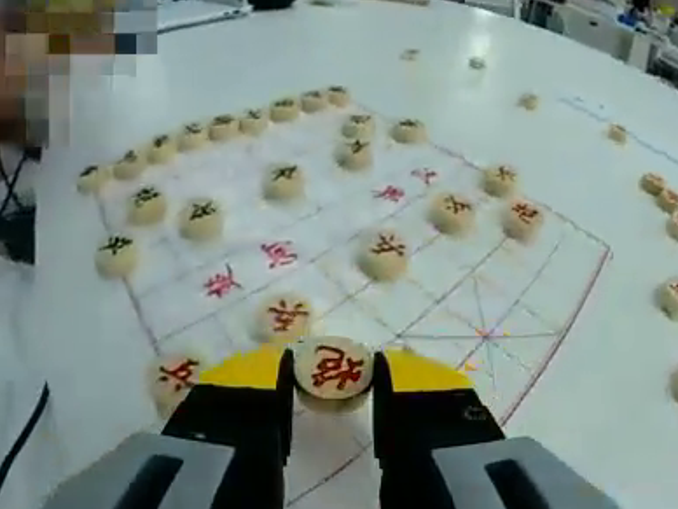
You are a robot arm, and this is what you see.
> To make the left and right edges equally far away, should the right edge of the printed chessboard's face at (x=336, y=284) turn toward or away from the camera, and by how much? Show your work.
Normal (right, down, forward): [0.04, -0.68, -0.74]
Result: turn it 2° toward the camera
